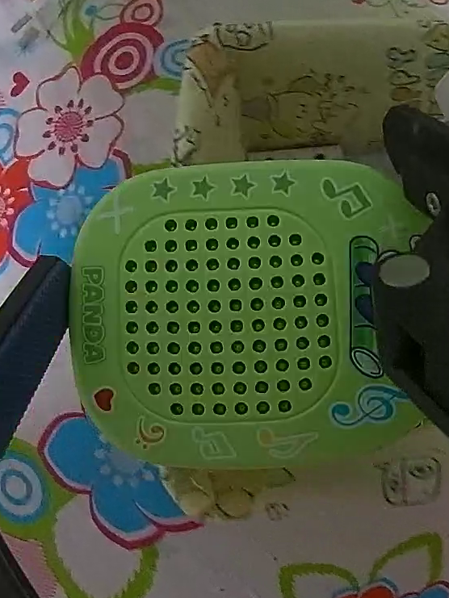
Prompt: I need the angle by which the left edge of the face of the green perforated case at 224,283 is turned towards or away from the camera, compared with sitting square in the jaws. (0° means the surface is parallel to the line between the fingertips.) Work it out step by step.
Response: Normal (right, down, forward): [-0.08, -0.06, -0.99]
Line between the fingertips: [1.00, 0.01, -0.06]
Result: 2 deg away

